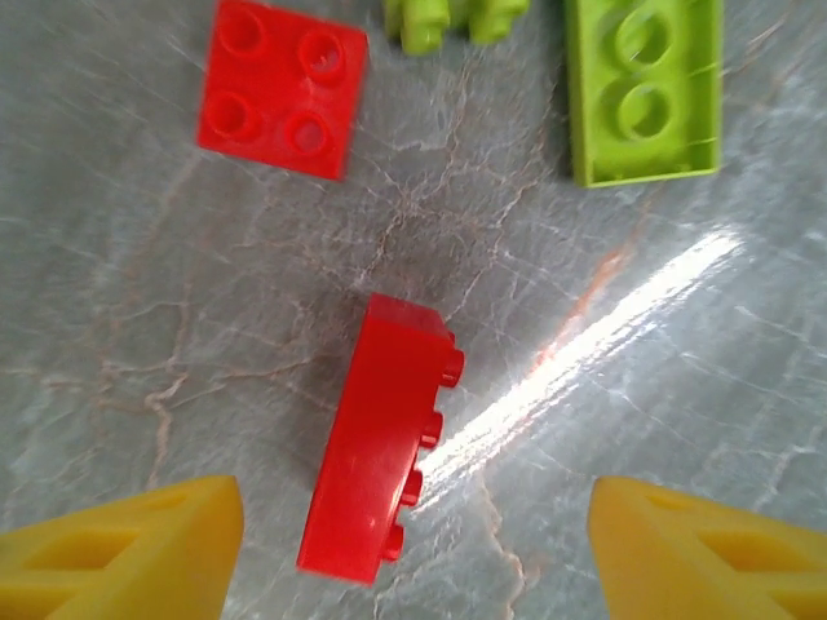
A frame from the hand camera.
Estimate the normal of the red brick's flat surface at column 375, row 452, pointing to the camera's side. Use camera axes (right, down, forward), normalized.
x=0.04, y=0.21, z=-0.98
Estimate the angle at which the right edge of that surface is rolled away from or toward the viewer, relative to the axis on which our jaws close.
3° away from the viewer
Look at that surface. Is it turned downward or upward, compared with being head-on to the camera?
Downward
